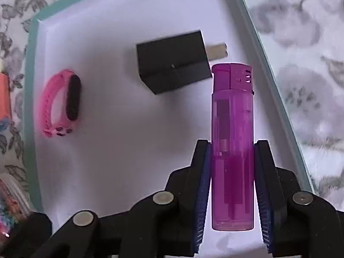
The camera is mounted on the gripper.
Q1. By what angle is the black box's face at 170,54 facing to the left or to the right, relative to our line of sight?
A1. 13 degrees left.

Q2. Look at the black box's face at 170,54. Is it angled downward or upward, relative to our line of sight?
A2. Up.

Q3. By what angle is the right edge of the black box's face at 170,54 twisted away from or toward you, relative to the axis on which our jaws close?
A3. 0 degrees.

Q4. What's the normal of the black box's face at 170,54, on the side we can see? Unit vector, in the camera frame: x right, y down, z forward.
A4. (-0.21, -0.16, -0.96)

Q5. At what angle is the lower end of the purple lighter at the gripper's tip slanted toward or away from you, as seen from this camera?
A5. 6 degrees toward.

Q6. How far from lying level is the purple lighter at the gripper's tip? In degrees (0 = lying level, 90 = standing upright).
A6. 0 degrees.

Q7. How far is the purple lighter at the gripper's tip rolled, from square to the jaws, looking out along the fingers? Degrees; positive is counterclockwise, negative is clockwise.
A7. 0

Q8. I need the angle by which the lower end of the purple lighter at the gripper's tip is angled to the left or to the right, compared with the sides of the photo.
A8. 0 degrees.

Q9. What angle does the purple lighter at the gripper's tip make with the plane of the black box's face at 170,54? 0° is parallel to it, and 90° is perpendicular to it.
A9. 0 degrees.

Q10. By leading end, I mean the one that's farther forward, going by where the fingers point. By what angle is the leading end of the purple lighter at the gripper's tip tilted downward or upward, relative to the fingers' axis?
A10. 55 degrees up.

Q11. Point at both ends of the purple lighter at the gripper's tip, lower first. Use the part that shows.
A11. 231,230 and 232,63

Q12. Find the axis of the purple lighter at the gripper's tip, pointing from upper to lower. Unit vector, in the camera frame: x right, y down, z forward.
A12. (-0.06, 0.99, -0.15)

